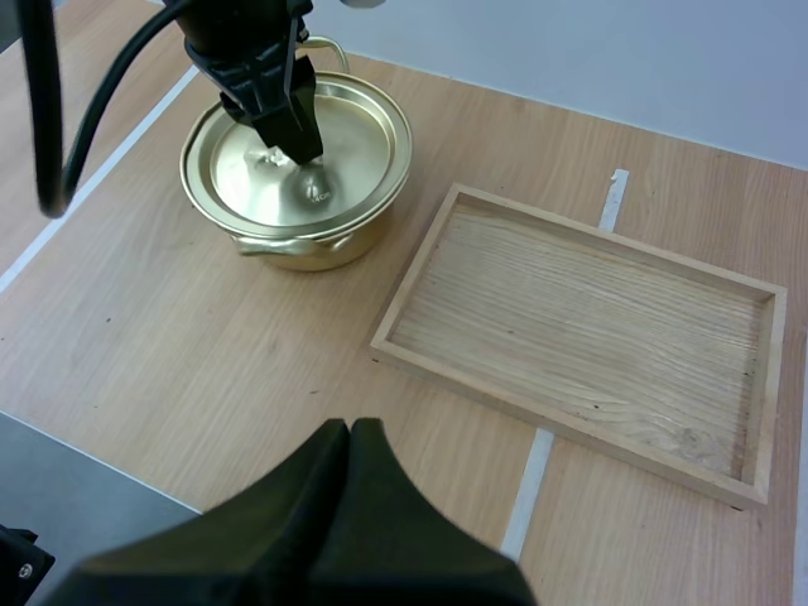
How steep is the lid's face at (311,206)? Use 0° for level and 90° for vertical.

1°

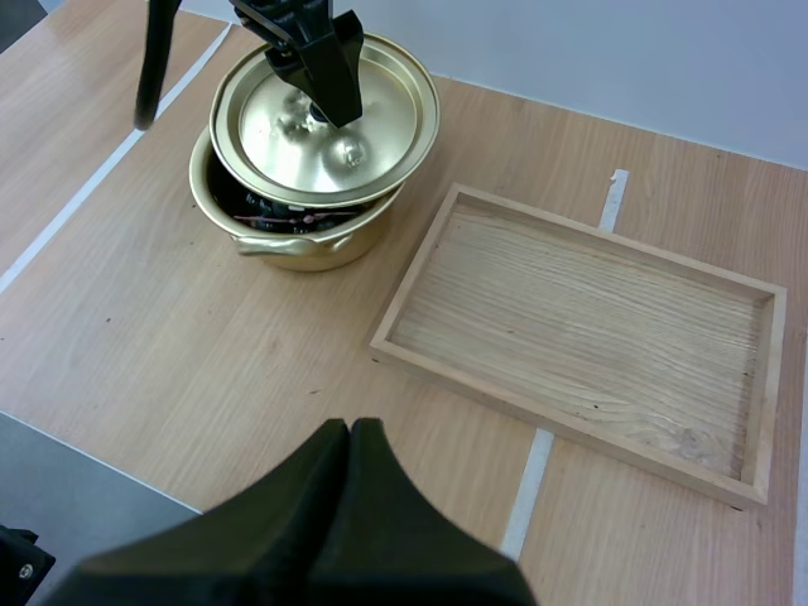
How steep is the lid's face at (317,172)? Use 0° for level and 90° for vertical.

9°

